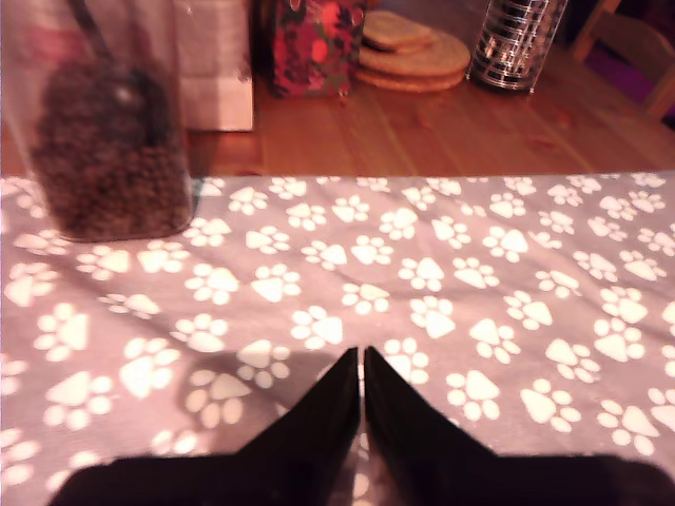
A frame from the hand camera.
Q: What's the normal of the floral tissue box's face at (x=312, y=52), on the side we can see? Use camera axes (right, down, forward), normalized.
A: [0.27, 0.66, -0.70]
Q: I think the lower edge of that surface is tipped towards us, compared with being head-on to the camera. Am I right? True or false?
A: false
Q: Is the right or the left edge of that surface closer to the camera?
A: the left edge
